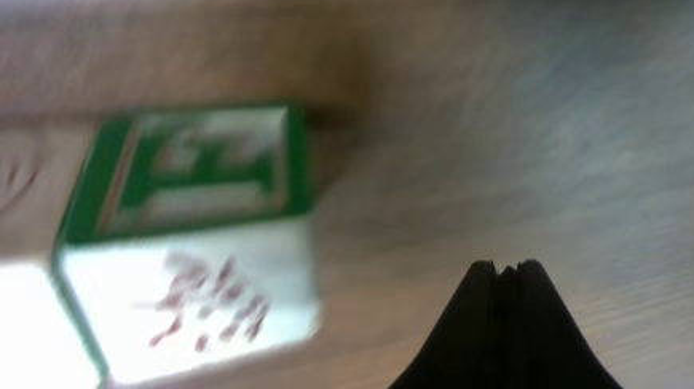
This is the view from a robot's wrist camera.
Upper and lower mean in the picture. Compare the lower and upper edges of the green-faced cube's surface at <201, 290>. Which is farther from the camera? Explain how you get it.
Normal (right, down, forward): x=0.13, y=0.65, z=-0.75
Result: Lower

